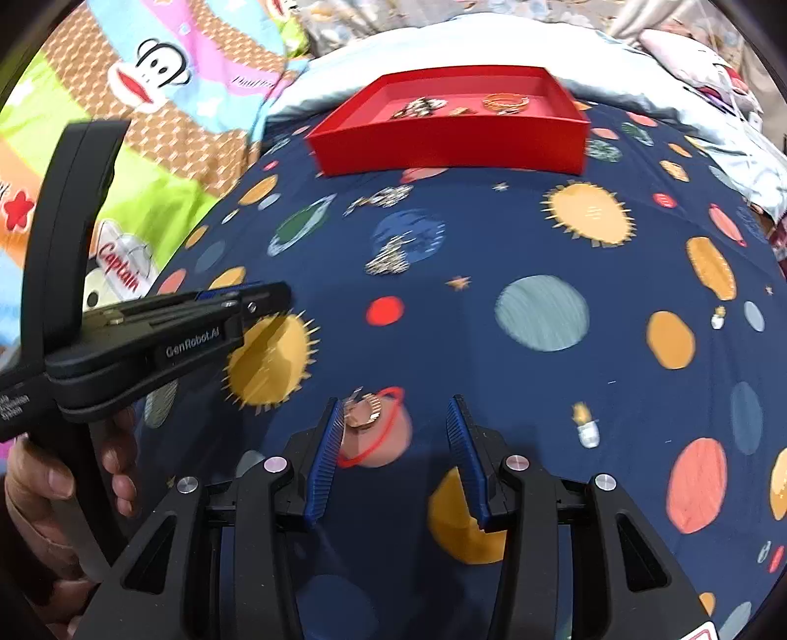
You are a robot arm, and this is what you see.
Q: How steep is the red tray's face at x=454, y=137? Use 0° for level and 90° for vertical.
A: 89 degrees
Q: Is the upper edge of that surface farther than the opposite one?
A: no
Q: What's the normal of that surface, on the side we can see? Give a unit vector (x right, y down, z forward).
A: x=-0.26, y=0.86, z=-0.45
